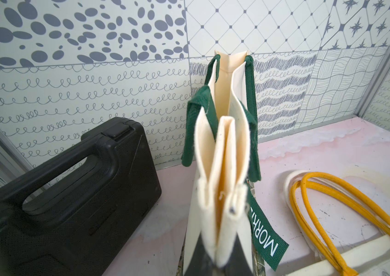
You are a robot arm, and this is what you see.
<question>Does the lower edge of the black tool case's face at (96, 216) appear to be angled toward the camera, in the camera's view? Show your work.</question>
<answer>Normal (right, down, forward): [0.88, 0.23, -0.42]
Result: No</answer>
